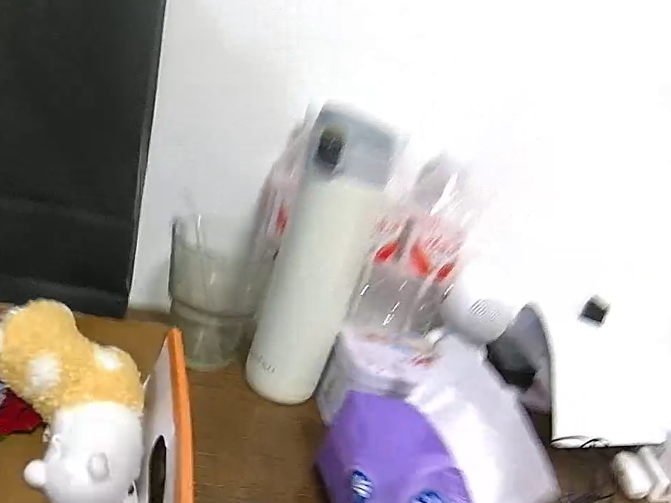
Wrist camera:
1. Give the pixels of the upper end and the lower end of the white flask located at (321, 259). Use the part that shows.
(363, 117) and (270, 399)
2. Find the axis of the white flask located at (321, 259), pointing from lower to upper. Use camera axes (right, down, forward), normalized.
x=0.32, y=-0.88, z=-0.34
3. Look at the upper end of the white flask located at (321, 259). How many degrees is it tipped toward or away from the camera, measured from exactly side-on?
23° toward
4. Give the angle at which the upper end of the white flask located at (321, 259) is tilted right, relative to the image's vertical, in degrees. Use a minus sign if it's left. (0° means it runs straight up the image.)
18
